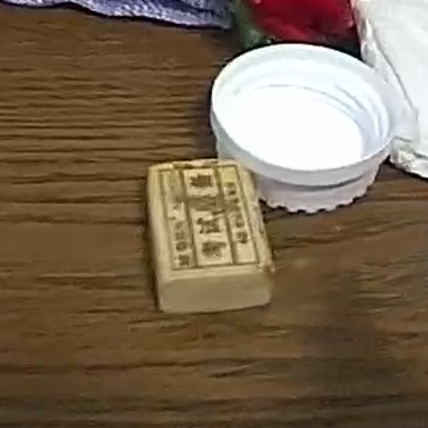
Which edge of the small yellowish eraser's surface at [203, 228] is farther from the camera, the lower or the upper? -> upper
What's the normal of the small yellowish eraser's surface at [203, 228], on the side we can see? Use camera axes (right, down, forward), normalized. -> (0.03, -0.65, -0.76)
